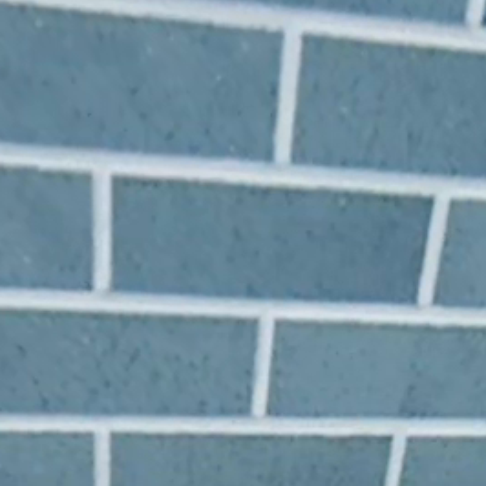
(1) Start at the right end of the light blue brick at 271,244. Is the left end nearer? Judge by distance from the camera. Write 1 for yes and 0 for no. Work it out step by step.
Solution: Ends: left 111,235; right 428,252
Axis, right to left (right, down, forward): [-0.97, -0.02, -0.23]
Result: 1
